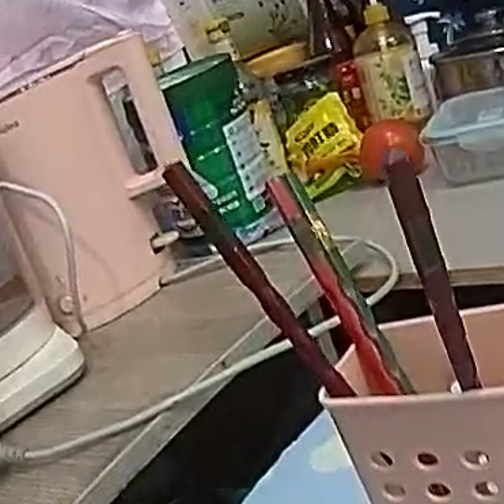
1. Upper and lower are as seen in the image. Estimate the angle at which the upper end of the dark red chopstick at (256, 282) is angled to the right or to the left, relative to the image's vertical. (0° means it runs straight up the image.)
37 deg left
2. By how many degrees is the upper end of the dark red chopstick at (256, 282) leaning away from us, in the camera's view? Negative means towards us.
-5
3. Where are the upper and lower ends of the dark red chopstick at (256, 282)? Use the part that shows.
(168, 164) and (347, 400)
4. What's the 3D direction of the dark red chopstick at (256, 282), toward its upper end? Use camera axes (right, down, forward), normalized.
[-0.61, -0.79, -0.06]
